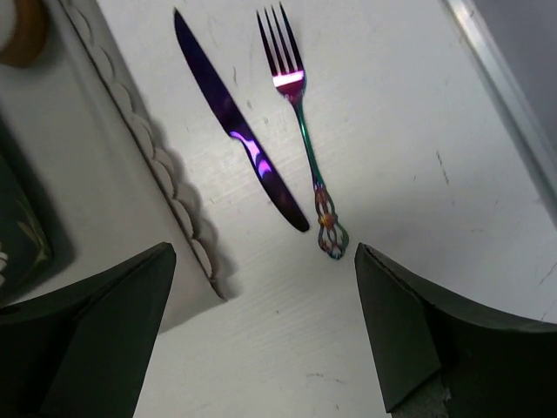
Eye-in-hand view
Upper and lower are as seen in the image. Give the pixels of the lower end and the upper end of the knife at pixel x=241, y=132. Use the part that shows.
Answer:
x=304, y=232 and x=167, y=14
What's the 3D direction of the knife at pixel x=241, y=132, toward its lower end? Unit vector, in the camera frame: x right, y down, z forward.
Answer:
(0.53, 0.85, 0.01)
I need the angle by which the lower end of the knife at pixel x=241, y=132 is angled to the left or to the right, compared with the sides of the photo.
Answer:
Right by 32°
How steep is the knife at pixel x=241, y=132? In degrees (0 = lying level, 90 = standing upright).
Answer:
0°
